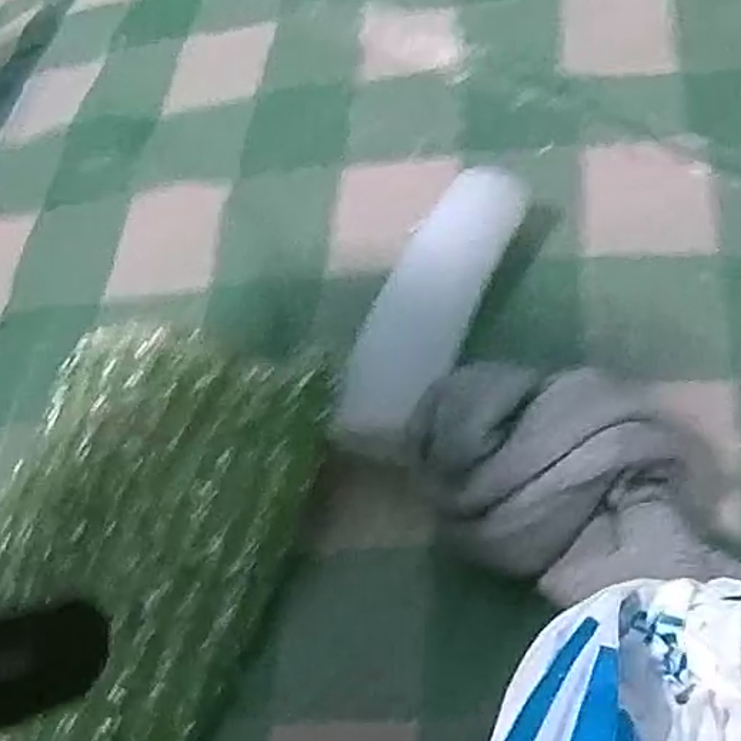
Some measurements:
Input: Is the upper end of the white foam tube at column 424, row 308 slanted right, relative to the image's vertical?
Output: Yes
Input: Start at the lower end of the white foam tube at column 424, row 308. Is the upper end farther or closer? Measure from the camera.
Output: Farther
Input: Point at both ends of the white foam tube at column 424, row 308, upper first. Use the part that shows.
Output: column 500, row 167 and column 354, row 452
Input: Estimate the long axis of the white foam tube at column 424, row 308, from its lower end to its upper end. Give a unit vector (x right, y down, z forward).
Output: x=0.39, y=-0.85, z=0.36
